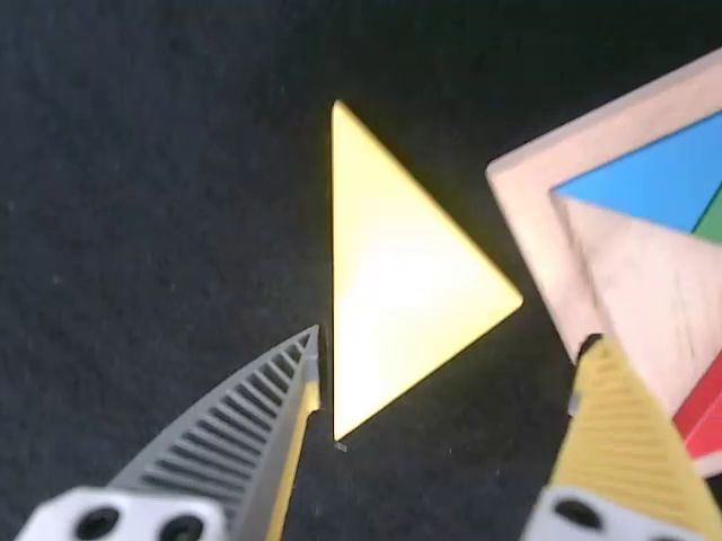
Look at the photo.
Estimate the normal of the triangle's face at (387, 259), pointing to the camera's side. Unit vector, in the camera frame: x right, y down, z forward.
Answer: (0.00, 0.39, -0.92)
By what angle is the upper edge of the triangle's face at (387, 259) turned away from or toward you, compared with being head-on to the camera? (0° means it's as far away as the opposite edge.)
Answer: 22 deg toward me.
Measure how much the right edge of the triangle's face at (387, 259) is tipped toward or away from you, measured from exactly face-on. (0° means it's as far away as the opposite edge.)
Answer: 3 deg away from me.
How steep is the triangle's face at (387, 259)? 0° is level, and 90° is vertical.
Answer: 3 deg.
